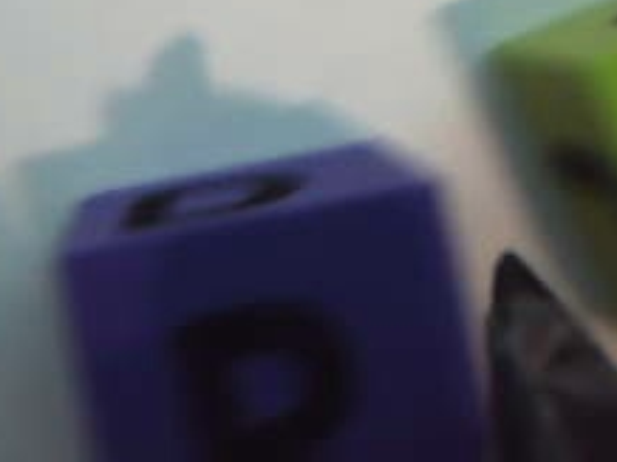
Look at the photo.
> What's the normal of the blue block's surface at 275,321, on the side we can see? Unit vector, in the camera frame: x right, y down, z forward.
[0.10, 0.17, -0.98]
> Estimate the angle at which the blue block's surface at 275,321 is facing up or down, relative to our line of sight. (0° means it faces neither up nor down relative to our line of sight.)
13° down
